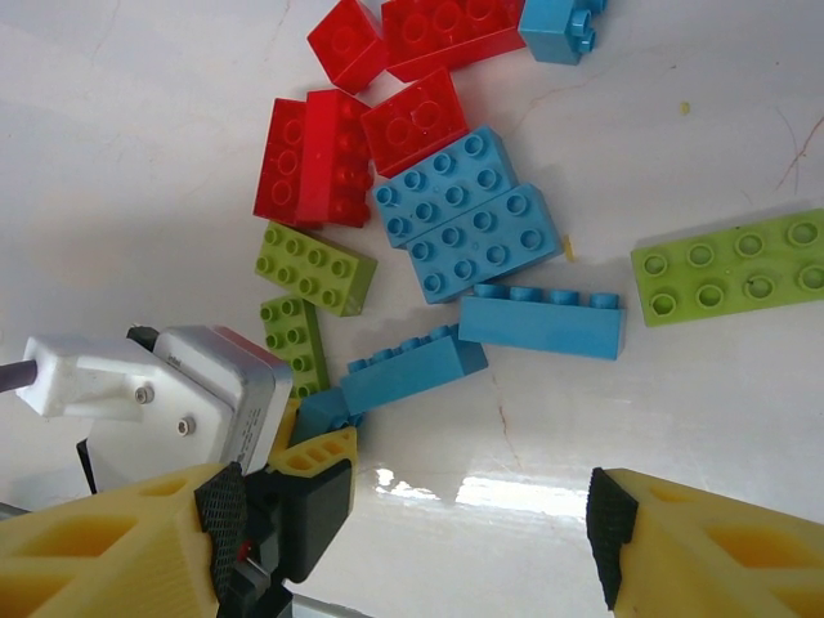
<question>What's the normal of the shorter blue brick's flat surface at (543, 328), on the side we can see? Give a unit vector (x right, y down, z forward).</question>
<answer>[-0.46, 0.03, -0.89]</answer>
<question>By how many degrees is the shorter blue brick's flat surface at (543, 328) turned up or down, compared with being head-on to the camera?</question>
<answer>4° down</answer>
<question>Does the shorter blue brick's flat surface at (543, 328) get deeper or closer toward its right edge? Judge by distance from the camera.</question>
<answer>closer</answer>
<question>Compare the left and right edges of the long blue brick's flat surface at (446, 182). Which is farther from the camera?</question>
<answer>the left edge</answer>
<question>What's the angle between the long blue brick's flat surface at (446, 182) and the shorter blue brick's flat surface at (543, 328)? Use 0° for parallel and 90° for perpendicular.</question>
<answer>1°</answer>
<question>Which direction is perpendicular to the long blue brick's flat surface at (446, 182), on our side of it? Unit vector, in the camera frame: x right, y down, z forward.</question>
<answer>[-0.46, 0.05, -0.89]</answer>
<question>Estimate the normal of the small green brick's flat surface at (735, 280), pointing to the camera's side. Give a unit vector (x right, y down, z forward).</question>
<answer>[-0.45, 0.02, -0.89]</answer>
